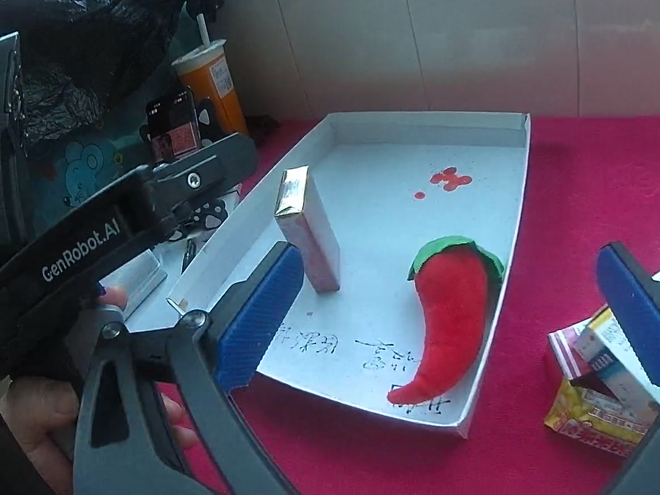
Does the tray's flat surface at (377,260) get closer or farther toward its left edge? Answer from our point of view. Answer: Farther.
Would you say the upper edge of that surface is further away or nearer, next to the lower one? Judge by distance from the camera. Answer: Further away.
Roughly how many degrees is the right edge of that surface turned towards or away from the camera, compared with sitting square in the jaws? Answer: Towards the camera by 9 degrees.
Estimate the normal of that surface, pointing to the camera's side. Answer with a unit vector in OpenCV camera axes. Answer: x=-0.35, y=-0.65, z=-0.67
